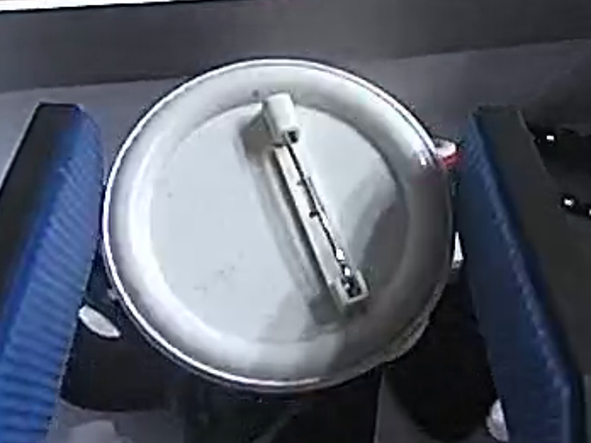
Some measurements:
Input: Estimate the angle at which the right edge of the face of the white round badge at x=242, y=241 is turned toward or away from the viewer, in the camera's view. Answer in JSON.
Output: {"direction": "away", "degrees": 2}
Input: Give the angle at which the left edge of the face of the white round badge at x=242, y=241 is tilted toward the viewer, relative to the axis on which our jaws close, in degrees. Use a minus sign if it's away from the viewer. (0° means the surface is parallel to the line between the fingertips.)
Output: 3
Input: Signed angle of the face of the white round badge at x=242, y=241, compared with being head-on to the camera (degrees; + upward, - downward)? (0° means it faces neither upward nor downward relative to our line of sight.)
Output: 13
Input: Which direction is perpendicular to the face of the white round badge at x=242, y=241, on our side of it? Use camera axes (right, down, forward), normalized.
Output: (0.08, -0.24, -0.97)
